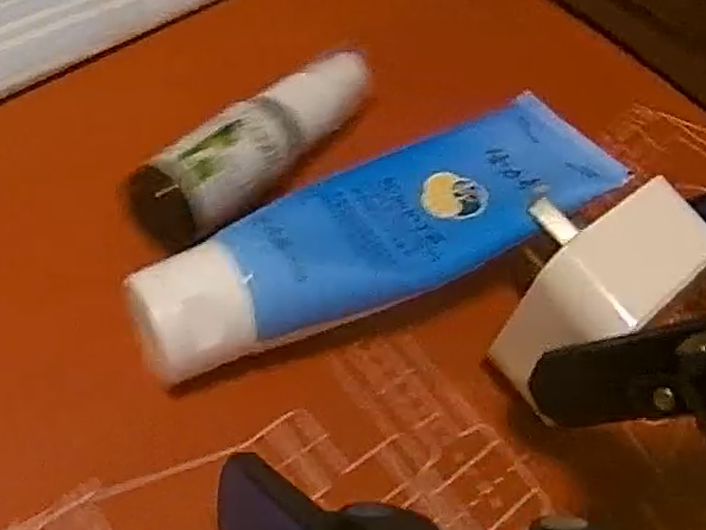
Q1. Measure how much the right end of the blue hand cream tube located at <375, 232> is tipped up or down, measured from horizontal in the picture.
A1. 25 deg up

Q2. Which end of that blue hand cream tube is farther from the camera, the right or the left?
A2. right

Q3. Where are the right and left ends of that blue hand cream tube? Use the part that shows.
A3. <605, 119> and <140, 340>

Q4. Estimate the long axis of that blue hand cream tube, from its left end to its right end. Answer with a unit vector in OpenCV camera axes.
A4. (0.82, -0.38, 0.42)

